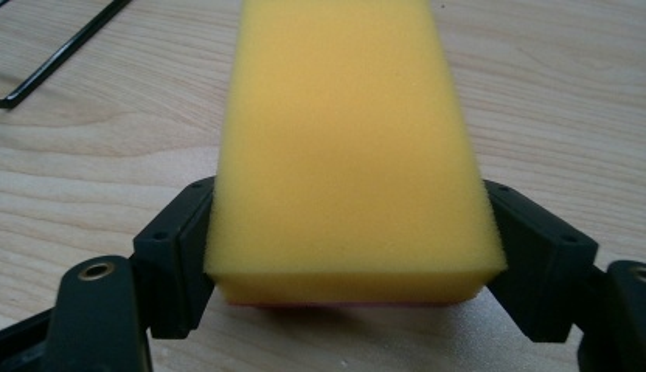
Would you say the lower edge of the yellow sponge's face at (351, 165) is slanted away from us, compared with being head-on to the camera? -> no
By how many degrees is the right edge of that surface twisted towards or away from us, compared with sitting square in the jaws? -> 0 deg
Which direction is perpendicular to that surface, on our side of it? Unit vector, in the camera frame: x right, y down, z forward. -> (0.03, -0.46, -0.89)
